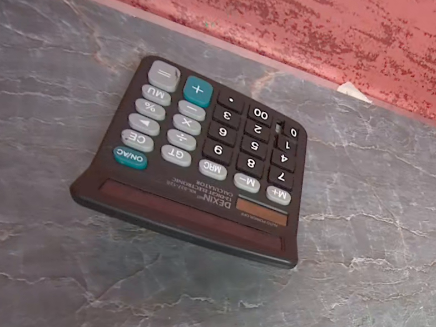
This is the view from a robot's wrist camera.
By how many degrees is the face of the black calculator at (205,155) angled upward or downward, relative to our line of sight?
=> 46 degrees upward.
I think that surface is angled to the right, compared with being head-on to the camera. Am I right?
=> Yes.
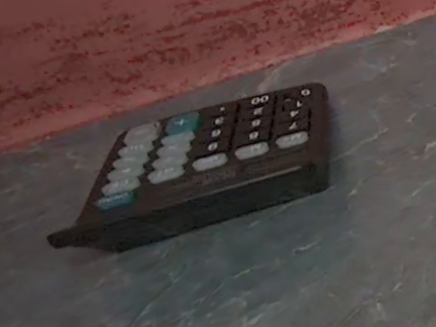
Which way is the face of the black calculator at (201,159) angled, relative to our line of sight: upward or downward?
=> Upward.
